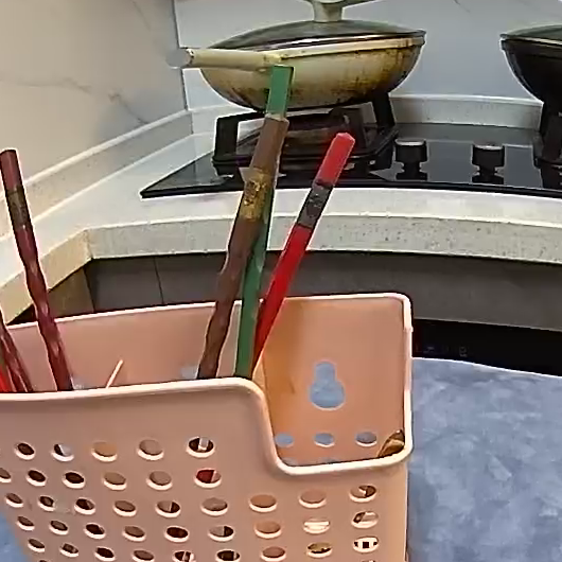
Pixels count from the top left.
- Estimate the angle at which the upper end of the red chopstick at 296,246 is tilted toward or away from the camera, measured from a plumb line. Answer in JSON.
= {"direction": "away", "degrees": 14}
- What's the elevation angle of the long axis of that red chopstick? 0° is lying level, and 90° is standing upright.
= 59°
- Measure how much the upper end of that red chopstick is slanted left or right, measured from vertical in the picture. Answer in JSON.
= {"direction": "right", "degrees": 23}
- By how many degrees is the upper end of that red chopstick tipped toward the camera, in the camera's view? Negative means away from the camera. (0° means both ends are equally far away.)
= 5
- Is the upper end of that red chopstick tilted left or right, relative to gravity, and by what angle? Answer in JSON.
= {"direction": "right", "degrees": 28}
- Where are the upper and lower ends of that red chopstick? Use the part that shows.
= 347,133 and 249,362
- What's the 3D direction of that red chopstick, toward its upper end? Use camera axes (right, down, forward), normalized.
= x=0.37, y=-0.92, z=-0.14
